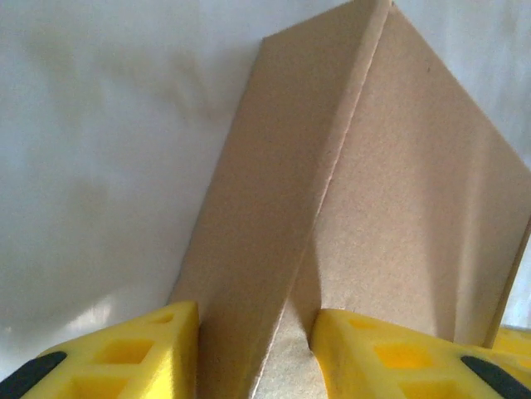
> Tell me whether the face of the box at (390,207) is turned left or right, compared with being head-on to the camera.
Right.
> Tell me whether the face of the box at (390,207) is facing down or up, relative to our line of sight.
Down.
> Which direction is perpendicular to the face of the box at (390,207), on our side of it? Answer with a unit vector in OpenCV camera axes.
(0.57, 0.19, -0.80)
